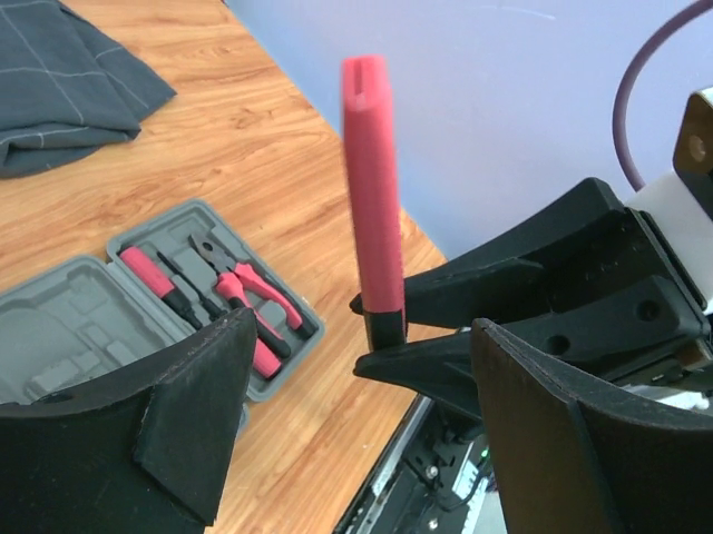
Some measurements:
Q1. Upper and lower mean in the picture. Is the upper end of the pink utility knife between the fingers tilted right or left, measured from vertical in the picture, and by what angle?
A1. 4 degrees left

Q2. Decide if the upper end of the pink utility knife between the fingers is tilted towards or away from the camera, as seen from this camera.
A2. towards the camera

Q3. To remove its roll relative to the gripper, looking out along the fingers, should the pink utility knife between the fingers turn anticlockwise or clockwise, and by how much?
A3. turn it 5 degrees clockwise

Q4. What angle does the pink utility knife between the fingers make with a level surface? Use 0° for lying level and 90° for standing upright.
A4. 51 degrees

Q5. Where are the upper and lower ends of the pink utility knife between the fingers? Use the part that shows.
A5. (x=365, y=56) and (x=385, y=349)

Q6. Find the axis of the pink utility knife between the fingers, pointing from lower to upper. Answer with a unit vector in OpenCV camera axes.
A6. [-0.09, -0.62, -0.78]

